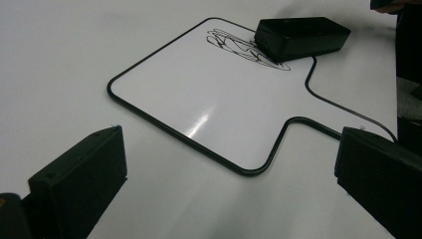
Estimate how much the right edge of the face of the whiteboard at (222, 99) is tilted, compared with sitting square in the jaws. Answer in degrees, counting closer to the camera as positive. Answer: -6
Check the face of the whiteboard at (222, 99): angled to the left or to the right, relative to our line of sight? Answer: Right.
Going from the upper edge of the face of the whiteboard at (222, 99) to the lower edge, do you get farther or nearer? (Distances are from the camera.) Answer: Nearer.
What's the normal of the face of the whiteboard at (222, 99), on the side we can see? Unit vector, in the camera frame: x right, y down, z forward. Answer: [0.10, -0.63, -0.77]
